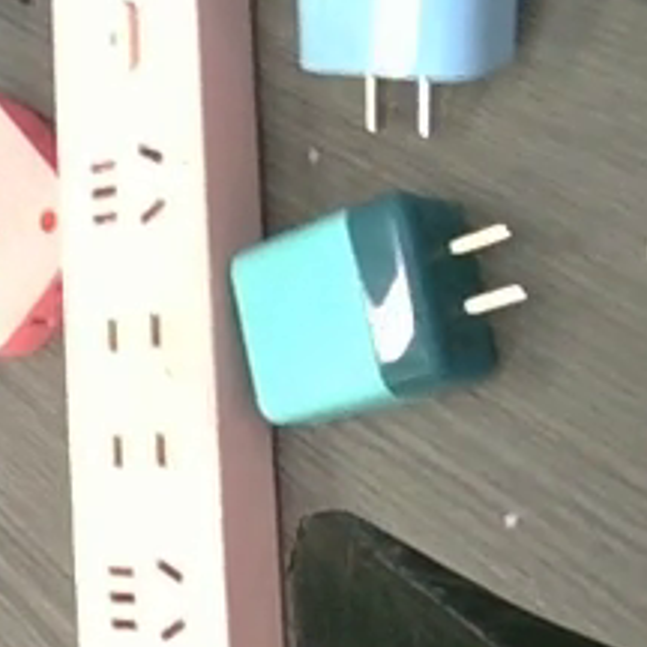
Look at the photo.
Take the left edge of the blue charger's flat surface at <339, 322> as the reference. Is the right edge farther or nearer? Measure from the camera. Nearer
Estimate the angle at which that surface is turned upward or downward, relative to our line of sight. 2 deg up
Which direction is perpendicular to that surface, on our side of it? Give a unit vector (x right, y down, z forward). [-0.50, -0.03, -0.86]
